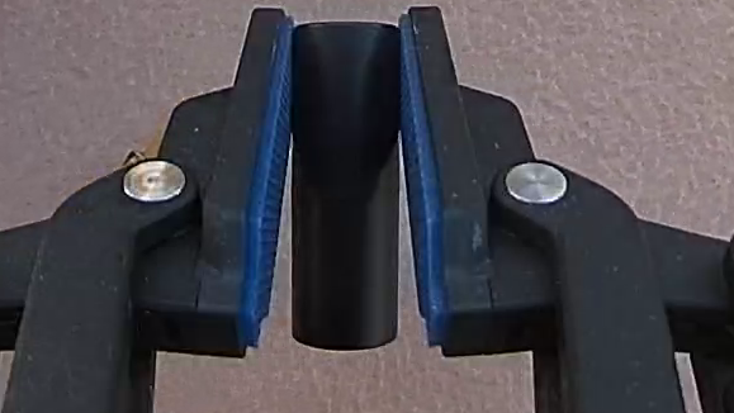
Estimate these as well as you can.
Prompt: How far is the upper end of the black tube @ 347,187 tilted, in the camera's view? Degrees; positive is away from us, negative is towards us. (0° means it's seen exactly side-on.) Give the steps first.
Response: Ends: upper 347,23; lower 348,350
Axis, lower to upper (right, down, forward): [0.00, -0.98, -0.20]
Result: -11

